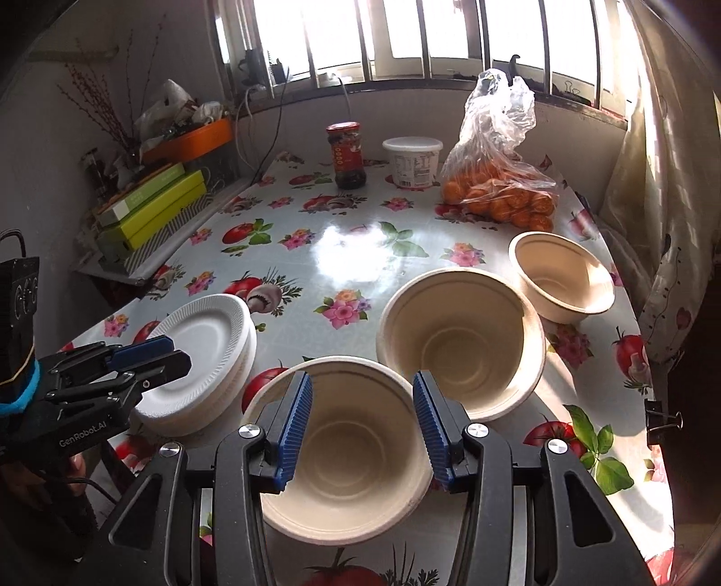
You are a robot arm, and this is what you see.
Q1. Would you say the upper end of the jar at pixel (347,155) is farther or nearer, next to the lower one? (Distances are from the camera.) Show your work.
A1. Ends: upper (342,122); lower (352,189)
Axis, lower to upper (right, down, forward): (-0.12, -0.73, -0.68)
Result: Nearer

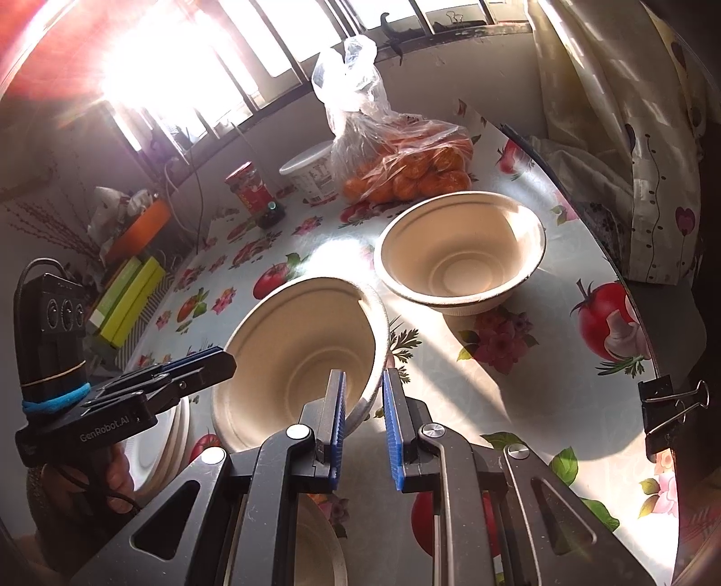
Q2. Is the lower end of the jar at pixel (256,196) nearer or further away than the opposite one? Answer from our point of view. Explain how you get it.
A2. Ends: lower (275,224); upper (237,168)
Axis, upper to lower (right, down, forward): (0.40, 0.66, 0.63)
Result: Further away

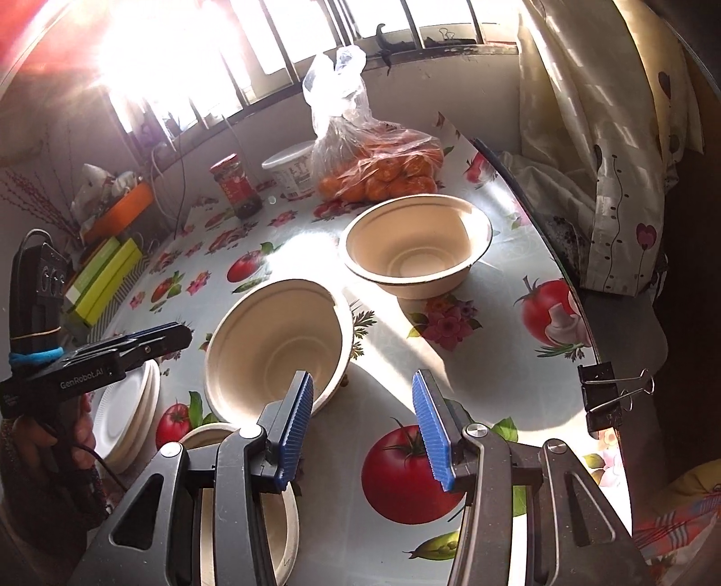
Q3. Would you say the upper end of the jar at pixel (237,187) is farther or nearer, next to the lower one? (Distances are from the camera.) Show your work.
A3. Ends: upper (222,159); lower (252,215)
Axis, lower to upper (right, down, forward): (-0.28, -0.70, -0.66)
Result: Nearer

